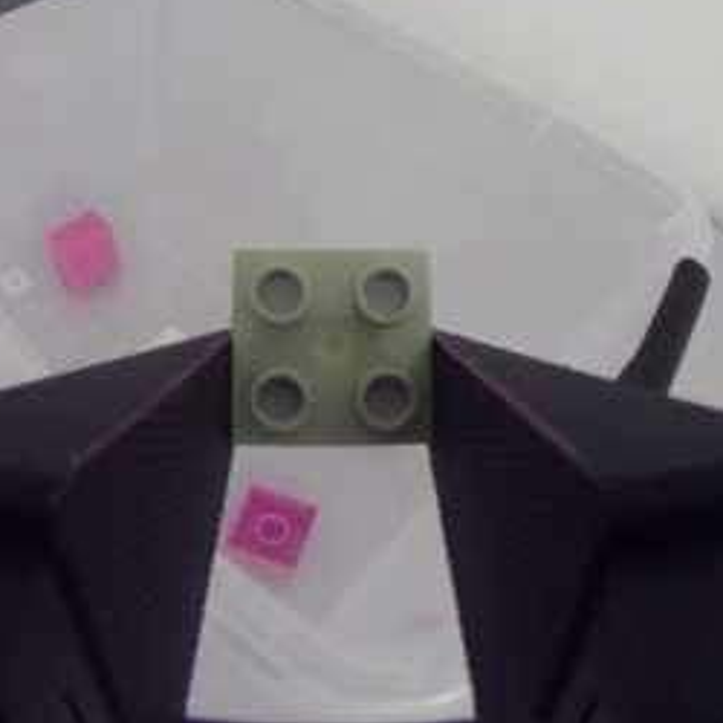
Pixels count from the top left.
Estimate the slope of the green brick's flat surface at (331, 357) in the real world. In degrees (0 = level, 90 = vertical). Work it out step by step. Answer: Normal (right, down, forward): (0.07, -0.02, -1.00)
Up: (0.17, -0.50, -0.85)
Result: 30 degrees
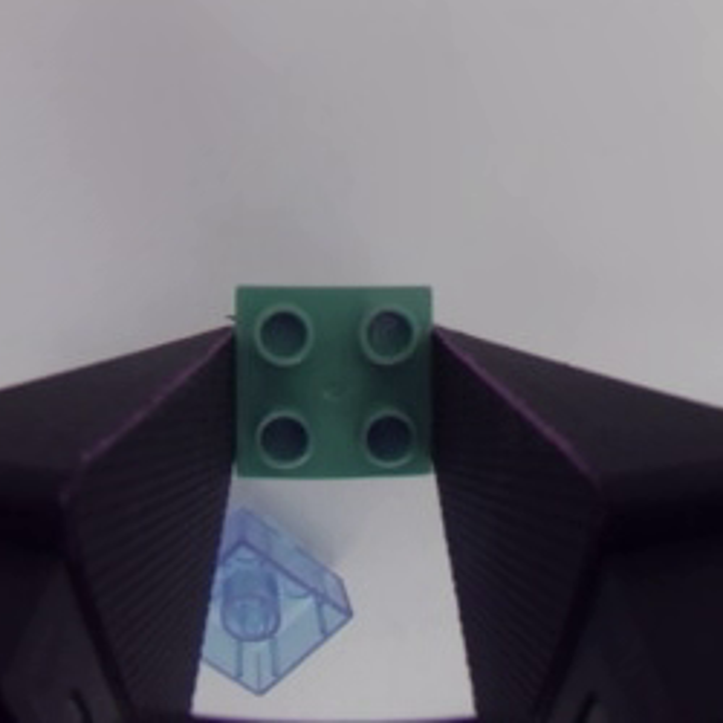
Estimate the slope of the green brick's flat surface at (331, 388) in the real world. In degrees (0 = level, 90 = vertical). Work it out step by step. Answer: Normal (right, down, forward): (-0.01, 0.18, -0.98)
Up: (0.16, 0.16, -0.97)
Result: 10 degrees
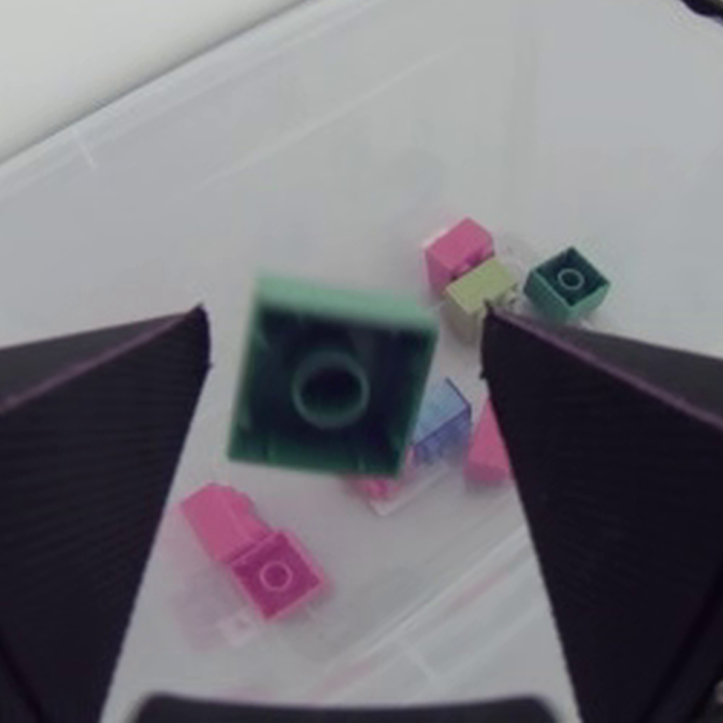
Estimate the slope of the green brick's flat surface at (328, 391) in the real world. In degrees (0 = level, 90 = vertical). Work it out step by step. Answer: Normal (right, down, forward): (0.10, 0.35, -0.93)
Up: (-0.09, -0.44, -0.90)
Result: 48 degrees
